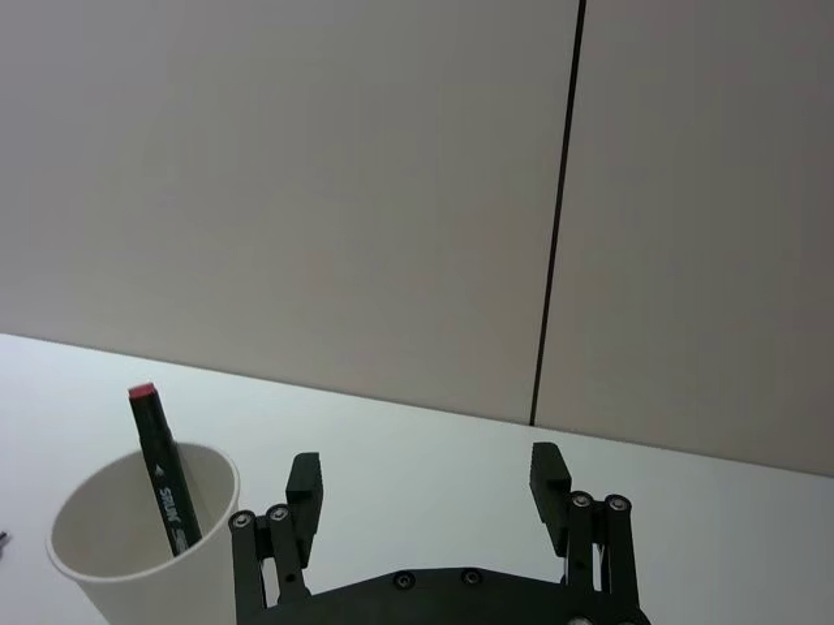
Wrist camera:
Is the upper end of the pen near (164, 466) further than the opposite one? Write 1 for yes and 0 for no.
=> 0
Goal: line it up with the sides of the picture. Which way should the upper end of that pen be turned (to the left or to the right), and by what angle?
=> turn it right by 16 degrees
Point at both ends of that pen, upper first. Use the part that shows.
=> (140, 385) and (188, 550)
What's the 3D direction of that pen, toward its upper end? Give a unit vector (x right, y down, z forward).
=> [-0.21, -0.97, -0.11]
